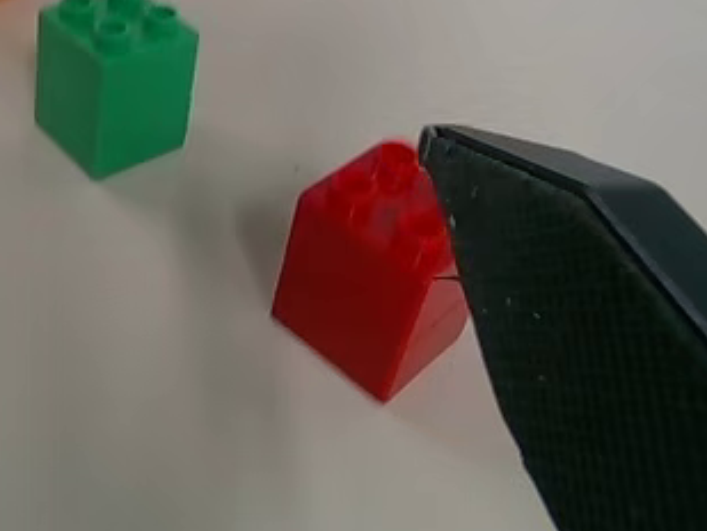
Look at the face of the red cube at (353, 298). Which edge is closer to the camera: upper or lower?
upper
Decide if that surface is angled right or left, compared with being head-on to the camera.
left
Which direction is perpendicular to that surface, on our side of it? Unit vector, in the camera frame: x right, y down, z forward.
[-0.58, 0.42, -0.70]
